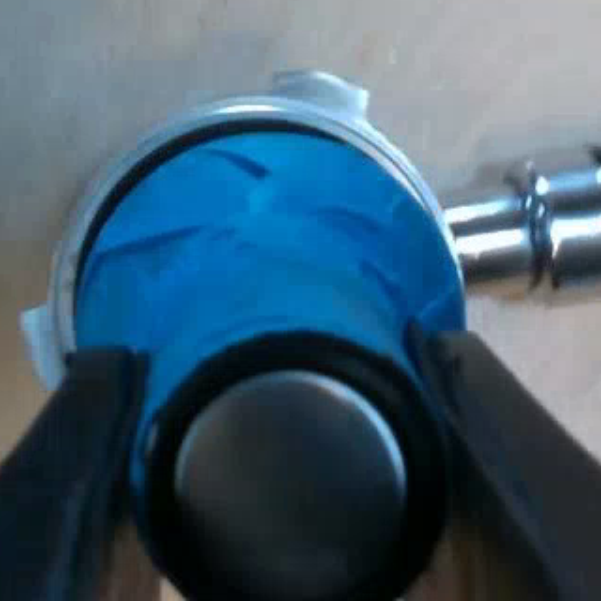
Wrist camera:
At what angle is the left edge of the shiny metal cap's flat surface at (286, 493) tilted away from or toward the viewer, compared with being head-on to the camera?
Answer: 0°.
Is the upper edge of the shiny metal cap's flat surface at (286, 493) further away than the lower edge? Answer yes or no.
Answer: No.
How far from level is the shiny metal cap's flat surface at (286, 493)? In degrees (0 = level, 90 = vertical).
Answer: 10°.
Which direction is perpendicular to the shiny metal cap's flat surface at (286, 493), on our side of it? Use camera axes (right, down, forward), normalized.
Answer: [0.01, 0.14, -0.99]
